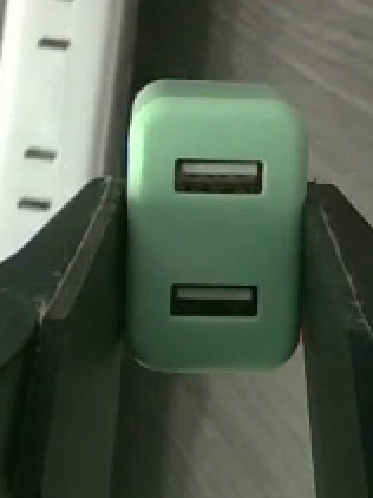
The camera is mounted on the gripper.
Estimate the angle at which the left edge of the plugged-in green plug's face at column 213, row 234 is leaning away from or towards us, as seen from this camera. 2 degrees towards us
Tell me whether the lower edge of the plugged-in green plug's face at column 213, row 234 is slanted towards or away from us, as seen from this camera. Away from us
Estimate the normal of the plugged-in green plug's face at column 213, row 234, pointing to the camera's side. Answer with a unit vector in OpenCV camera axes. (0.01, 0.25, -0.97)
